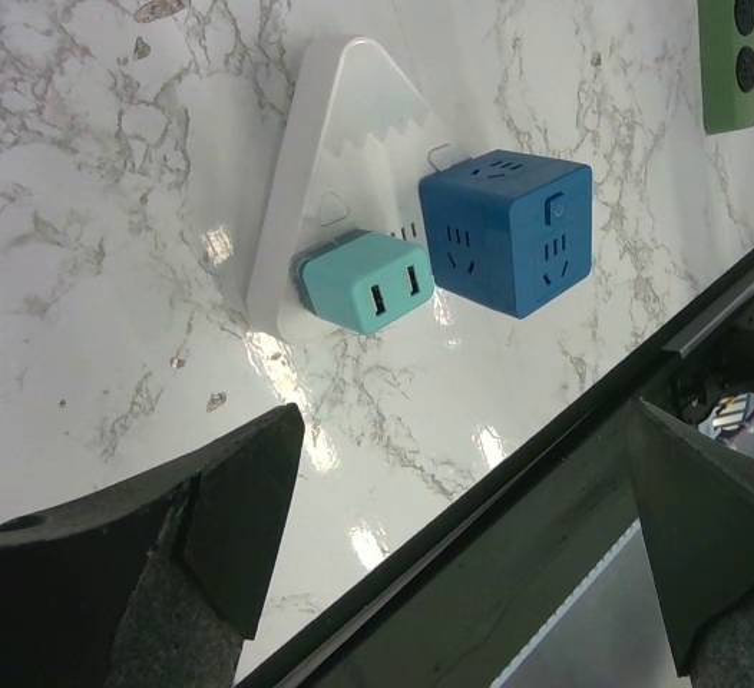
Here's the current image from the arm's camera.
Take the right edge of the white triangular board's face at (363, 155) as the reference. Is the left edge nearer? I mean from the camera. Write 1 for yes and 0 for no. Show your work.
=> Normal (right, down, forward): [0.57, 0.29, -0.77]
Result: 1
